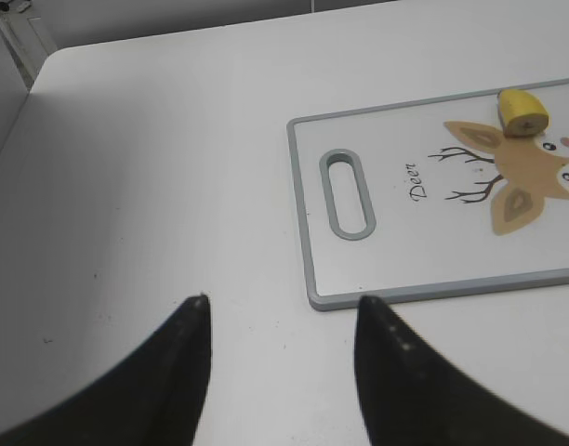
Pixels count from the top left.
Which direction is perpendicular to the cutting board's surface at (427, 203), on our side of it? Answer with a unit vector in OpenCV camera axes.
(-0.10, -0.60, -0.79)
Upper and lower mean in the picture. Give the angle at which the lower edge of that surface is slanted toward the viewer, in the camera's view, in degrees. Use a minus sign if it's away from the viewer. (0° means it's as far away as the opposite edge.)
40
